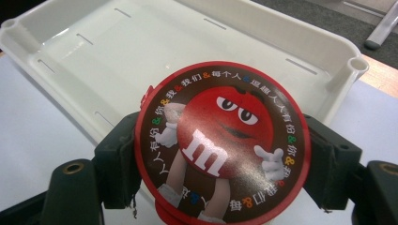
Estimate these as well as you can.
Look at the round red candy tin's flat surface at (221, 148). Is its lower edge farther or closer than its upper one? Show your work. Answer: Normal (right, down, forward): [-0.01, -0.36, -0.93]
Result: Closer
